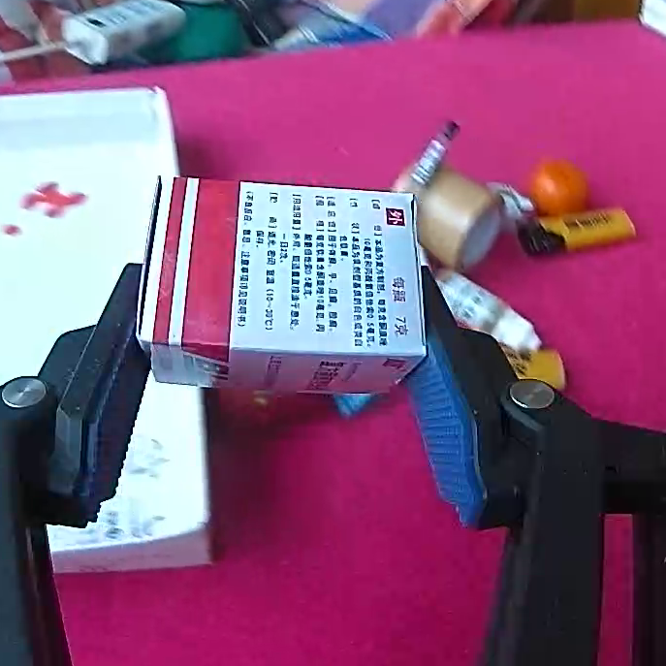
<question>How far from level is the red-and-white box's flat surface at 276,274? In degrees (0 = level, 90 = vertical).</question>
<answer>21°.</answer>
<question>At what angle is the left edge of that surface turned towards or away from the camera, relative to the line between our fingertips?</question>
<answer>6° towards the camera.</answer>
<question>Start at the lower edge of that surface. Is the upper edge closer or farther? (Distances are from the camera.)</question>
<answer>Farther.</answer>
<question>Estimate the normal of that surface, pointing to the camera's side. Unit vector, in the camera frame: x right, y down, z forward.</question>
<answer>x=0.21, y=-0.31, z=-0.93</answer>
